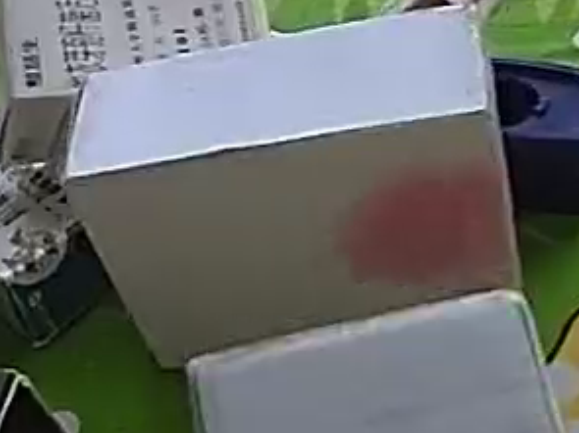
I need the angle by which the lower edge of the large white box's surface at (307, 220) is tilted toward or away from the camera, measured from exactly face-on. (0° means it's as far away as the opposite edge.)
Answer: Away from the camera by 45 deg
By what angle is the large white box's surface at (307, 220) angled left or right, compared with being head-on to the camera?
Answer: Left by 1 deg
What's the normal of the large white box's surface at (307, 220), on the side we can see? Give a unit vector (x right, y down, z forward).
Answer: [-0.02, 0.70, -0.71]
